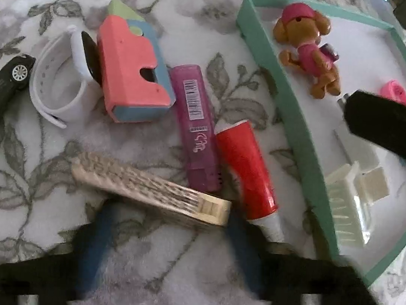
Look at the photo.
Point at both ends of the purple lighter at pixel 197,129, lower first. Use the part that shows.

207,194 and 185,64

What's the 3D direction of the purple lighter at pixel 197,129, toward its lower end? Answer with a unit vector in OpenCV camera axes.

(0.16, 0.97, -0.20)

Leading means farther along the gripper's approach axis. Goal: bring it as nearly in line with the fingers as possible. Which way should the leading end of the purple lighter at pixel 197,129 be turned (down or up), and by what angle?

Turn it 60° down.

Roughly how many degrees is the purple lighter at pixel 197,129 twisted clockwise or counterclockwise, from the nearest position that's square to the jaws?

9° counterclockwise.

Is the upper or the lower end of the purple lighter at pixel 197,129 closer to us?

Lower.

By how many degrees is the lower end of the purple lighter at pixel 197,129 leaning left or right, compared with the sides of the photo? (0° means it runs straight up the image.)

10° right.

